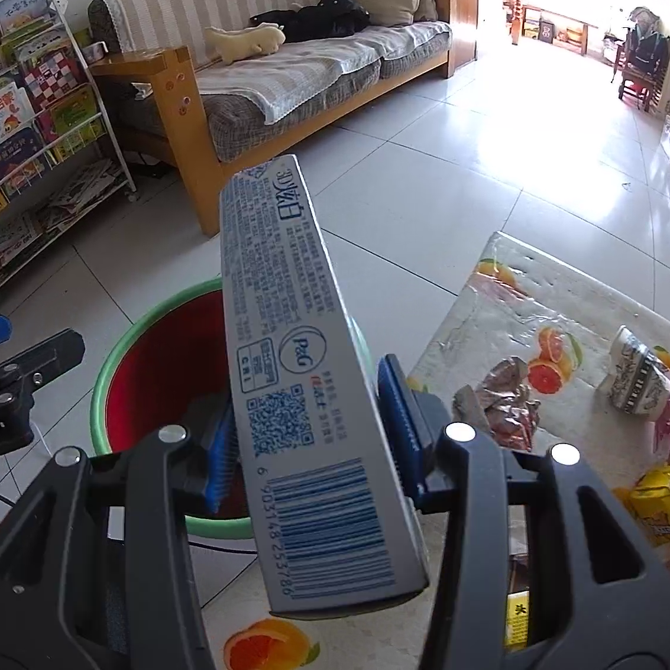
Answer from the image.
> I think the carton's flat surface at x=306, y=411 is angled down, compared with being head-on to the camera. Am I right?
no
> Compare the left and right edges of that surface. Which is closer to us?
right
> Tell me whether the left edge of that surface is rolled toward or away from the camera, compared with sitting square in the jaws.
away
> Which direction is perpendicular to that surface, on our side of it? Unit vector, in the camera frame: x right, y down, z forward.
(-0.30, -0.39, -0.87)
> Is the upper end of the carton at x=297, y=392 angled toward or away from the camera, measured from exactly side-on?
away
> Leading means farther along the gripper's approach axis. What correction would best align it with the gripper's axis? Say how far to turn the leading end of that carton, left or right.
turn it right by 15°
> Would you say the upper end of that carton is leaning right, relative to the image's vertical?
no
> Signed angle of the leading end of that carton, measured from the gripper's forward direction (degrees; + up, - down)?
36
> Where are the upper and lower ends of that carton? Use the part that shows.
x=254, y=160 and x=352, y=615
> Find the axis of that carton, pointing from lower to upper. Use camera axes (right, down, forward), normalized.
(-0.24, -0.85, 0.47)
